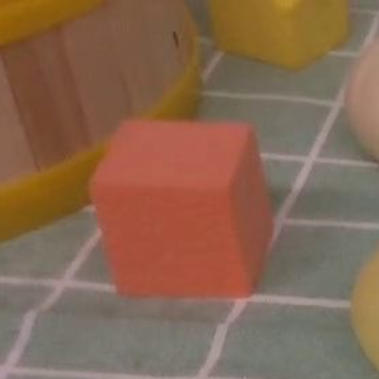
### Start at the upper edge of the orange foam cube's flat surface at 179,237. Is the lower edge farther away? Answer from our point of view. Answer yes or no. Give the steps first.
Normal (right, down, forward): [-0.20, 0.51, -0.83]
Result: yes

